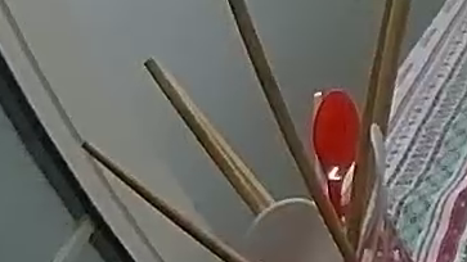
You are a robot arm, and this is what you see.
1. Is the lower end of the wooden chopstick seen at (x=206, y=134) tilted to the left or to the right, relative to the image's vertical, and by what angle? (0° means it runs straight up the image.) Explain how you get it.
Ends: lower (x=266, y=208); upper (x=148, y=58)
Result: 38 degrees to the right
